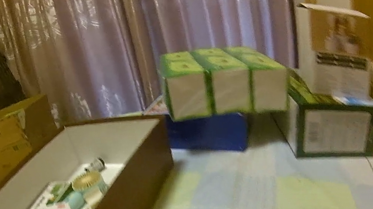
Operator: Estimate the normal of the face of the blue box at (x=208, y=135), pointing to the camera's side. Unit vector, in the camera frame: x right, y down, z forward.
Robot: (-0.22, 0.39, -0.89)
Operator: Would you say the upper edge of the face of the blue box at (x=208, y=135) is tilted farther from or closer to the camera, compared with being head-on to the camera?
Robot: Closer to the camera
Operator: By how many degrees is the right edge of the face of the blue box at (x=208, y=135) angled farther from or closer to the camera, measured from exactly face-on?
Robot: Closer to the camera by 11 deg
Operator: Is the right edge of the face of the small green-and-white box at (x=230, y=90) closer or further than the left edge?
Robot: Further
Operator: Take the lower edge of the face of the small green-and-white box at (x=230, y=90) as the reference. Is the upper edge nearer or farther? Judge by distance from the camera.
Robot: Nearer
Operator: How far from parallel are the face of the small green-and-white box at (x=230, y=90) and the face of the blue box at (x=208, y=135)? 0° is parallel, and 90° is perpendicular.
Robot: 19 deg
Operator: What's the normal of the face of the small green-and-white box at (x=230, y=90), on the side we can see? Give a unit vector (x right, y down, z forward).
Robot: (0.10, 0.34, -0.94)
